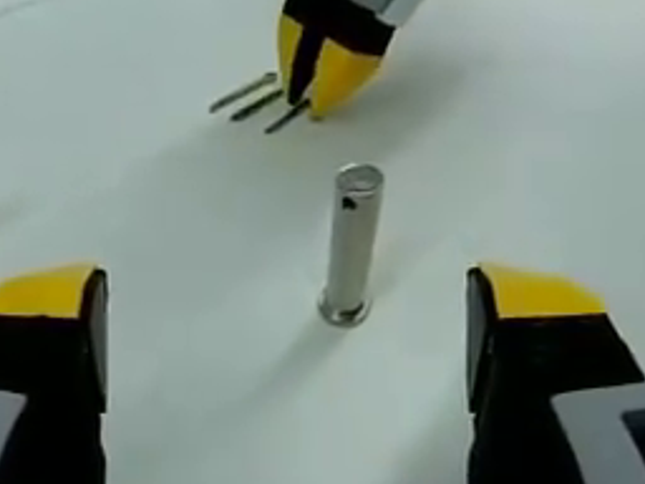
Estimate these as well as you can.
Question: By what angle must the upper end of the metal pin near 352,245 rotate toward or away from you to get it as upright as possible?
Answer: Turn it away from me by 1°

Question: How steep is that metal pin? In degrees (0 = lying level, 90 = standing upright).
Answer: 89°

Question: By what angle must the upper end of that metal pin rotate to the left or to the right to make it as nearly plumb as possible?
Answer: 0°

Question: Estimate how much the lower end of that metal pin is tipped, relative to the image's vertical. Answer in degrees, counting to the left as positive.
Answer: 8

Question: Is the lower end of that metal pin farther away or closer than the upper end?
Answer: Farther away

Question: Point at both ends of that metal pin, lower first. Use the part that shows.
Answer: 339,326 and 363,164

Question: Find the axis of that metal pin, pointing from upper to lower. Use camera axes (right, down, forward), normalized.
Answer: x=-0.05, y=0.67, z=0.74

